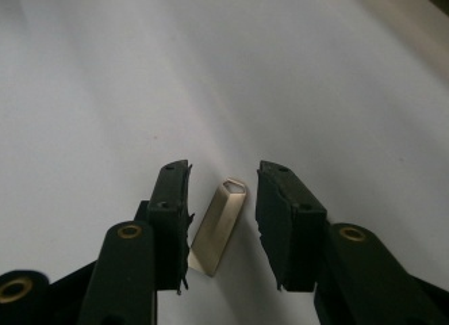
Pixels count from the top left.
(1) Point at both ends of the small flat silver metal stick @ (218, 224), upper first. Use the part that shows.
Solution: (236, 179) and (198, 270)
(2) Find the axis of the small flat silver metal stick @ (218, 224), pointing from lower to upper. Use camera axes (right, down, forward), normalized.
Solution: [0.37, -0.86, 0.36]
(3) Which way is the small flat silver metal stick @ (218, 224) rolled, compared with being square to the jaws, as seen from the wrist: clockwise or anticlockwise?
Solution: Clockwise
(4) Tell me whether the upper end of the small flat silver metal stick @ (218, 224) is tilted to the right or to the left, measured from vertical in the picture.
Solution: Right
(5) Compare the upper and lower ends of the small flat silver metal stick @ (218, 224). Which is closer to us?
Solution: Lower
